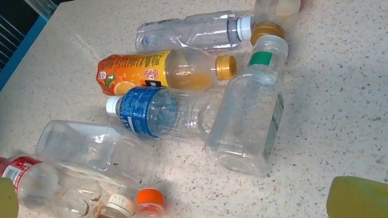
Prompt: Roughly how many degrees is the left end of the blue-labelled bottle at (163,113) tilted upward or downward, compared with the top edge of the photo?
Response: Upward by 7 deg

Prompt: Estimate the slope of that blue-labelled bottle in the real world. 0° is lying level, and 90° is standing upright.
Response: 3 deg

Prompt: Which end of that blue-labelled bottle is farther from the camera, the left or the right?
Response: The left end

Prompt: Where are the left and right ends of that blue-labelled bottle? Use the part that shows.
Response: (106,106) and (220,119)

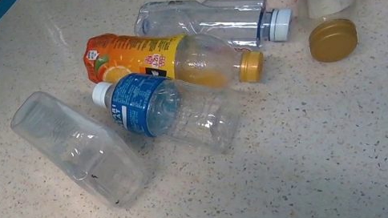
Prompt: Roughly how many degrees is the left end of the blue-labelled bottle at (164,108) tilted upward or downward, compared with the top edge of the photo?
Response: Upward by 13 deg

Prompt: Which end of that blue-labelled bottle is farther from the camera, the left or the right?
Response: The left end

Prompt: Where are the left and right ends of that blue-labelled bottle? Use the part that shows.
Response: (93,91) and (237,125)

